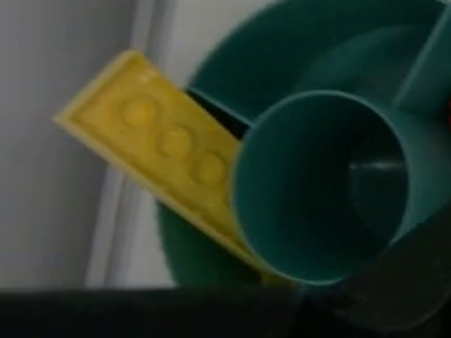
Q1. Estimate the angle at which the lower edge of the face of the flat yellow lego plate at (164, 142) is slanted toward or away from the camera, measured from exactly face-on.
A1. 7 degrees away

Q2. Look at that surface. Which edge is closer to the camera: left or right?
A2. left

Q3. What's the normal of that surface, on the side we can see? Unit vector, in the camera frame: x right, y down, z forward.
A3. x=0.34, y=0.15, z=-0.93

